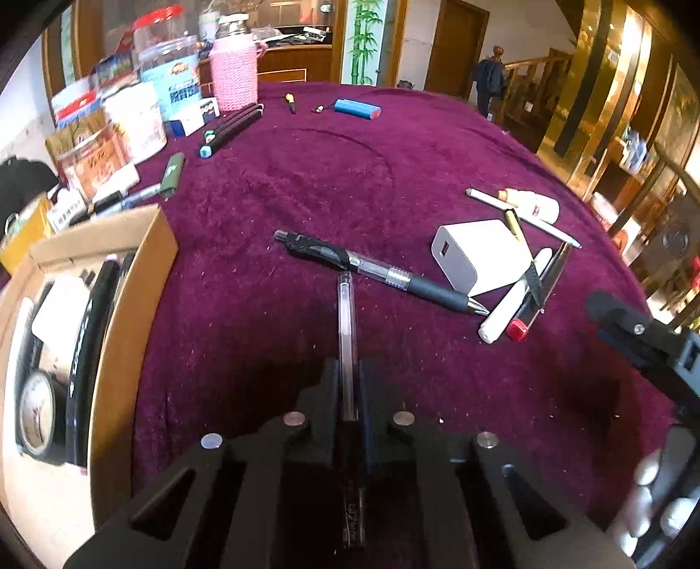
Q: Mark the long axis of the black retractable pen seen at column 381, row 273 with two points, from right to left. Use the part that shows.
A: column 487, row 313 and column 273, row 236
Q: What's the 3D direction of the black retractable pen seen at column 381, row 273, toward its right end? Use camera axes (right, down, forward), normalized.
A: x=0.93, y=0.34, z=-0.16
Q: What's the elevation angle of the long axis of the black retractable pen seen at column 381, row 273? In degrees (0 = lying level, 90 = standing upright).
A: 0°
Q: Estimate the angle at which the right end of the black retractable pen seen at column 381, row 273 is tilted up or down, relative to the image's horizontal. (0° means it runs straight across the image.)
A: 20° down
